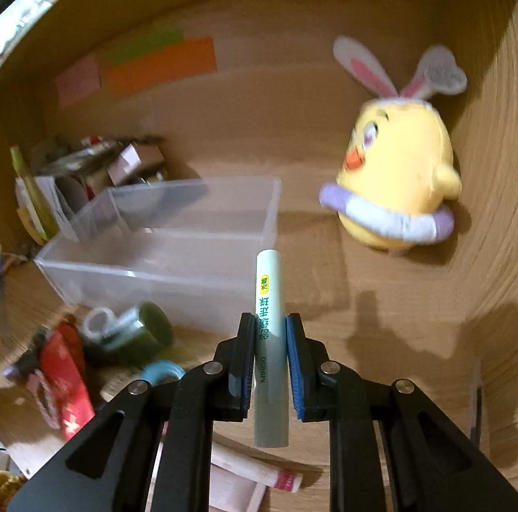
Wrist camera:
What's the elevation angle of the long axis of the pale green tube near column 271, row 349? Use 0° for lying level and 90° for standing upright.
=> 14°
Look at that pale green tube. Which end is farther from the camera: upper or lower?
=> Upper
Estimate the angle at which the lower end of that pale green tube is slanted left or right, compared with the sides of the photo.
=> 1° right
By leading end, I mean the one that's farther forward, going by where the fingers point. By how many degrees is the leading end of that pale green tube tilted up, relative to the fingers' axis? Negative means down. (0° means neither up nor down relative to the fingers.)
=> 41
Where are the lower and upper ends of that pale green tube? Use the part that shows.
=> column 273, row 447 and column 269, row 249
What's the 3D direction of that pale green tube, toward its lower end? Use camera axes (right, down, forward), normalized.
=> x=0.00, y=0.82, z=-0.58
